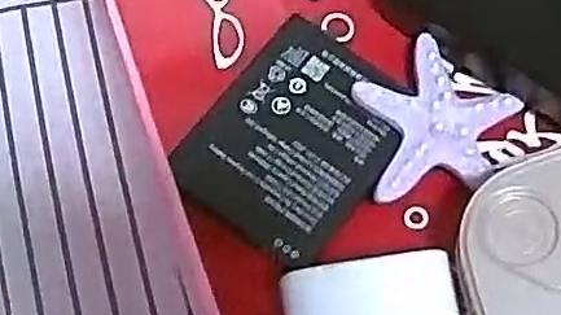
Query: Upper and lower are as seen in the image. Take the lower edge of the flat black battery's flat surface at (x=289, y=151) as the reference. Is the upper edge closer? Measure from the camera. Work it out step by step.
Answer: Normal (right, down, forward): (-0.01, -0.38, -0.92)
Result: nope
